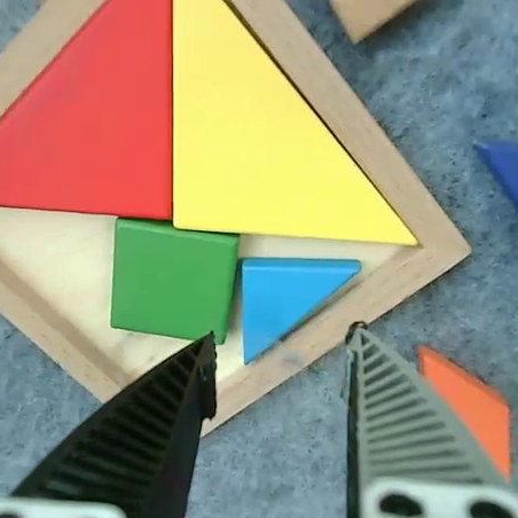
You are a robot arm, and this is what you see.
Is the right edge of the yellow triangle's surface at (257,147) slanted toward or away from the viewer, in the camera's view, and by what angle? 1 degree toward
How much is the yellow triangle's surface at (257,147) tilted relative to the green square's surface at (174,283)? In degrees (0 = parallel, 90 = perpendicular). 1 degree
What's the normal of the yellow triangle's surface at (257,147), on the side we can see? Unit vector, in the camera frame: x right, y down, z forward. x=-0.02, y=0.34, z=-0.94
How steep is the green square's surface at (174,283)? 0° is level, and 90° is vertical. 1 degree
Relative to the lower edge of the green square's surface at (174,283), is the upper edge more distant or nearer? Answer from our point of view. nearer
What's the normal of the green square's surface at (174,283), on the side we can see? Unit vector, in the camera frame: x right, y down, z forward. x=-0.03, y=0.36, z=-0.93
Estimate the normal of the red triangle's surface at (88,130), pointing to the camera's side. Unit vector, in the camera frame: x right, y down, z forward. x=-0.06, y=0.35, z=-0.94
